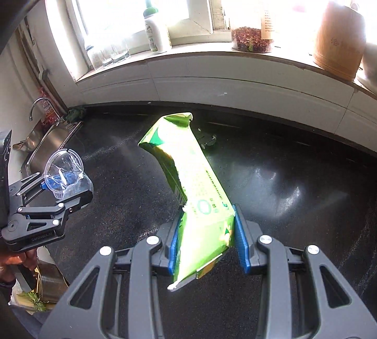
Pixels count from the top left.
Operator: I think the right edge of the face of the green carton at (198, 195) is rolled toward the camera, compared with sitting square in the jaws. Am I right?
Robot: no
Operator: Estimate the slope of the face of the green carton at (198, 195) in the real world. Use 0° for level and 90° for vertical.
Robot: 32°
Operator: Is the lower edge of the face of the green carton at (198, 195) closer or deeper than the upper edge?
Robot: closer
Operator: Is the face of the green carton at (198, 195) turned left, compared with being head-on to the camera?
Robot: no
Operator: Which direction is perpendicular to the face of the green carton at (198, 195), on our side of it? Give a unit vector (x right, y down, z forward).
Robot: (0.33, -0.54, -0.78)
